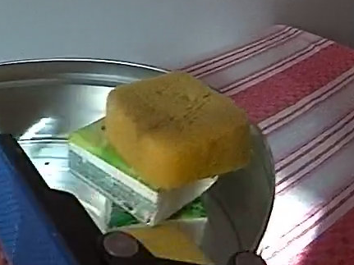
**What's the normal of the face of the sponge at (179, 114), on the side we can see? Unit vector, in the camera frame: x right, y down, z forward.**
(0.10, -0.86, -0.51)

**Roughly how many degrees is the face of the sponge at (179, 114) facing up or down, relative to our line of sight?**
61 deg up

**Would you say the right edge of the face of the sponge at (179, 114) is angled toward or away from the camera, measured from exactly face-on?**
away

